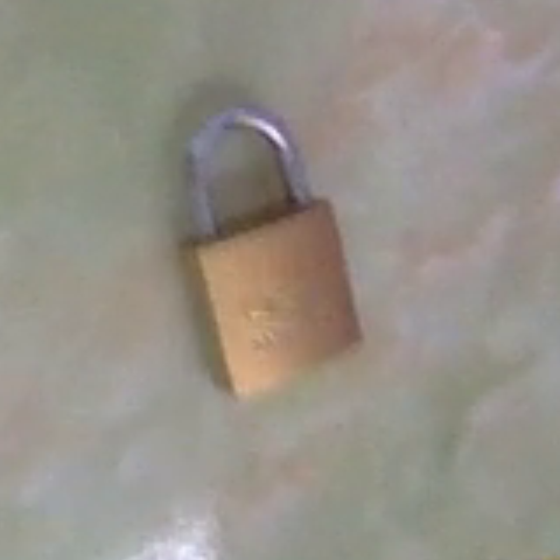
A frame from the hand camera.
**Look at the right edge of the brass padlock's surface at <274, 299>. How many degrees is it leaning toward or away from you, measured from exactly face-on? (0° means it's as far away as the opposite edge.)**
Away from me by 32 degrees.

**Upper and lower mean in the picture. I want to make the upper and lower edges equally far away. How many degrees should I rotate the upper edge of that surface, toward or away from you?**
Turn it away from me by 14 degrees.

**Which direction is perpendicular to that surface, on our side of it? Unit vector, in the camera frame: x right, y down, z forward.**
(0.52, 0.19, -0.83)

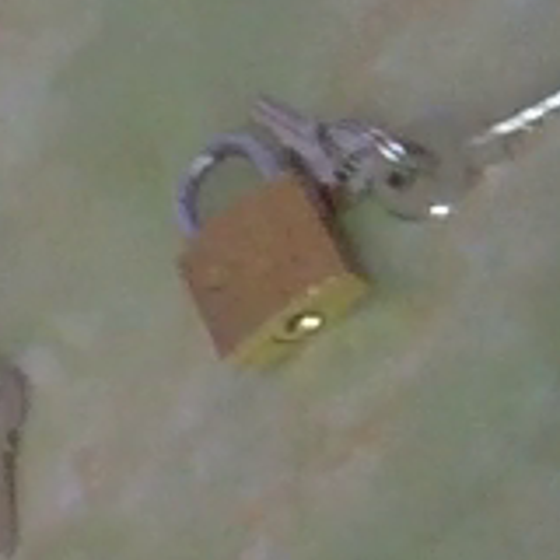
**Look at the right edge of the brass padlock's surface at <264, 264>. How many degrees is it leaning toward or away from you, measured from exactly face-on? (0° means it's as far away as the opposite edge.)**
Toward me by 36 degrees.

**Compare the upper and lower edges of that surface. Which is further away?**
The upper edge.

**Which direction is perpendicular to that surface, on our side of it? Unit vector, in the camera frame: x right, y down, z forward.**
(-0.55, -0.30, -0.78)

